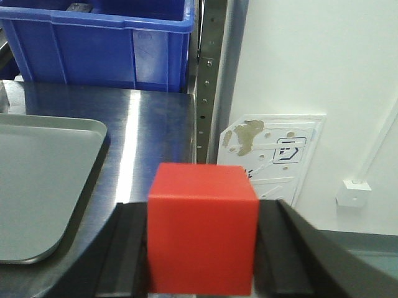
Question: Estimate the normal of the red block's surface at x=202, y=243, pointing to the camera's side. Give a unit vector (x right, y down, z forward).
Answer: (0.05, 0.26, -0.96)

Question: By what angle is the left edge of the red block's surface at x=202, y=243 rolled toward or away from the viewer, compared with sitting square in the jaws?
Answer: 2 deg toward

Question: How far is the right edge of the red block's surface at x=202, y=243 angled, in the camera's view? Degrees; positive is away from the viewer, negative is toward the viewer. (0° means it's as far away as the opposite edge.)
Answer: 4

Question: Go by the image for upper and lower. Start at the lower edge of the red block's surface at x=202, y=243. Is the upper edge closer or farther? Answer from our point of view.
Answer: closer

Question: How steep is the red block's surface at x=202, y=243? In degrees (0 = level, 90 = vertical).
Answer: 68 deg

